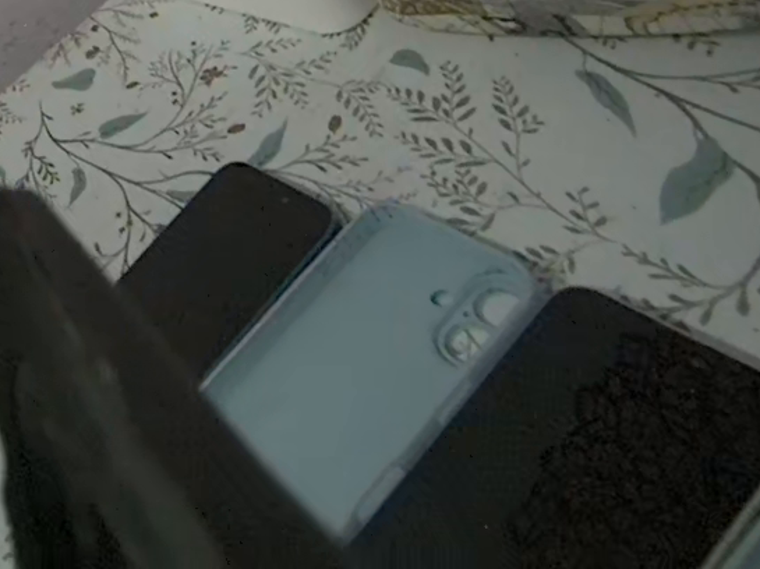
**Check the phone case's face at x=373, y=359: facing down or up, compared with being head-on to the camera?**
up

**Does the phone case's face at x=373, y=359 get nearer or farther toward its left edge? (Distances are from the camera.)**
farther

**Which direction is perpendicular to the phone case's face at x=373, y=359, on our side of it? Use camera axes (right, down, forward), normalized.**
[-0.39, -0.63, -0.67]

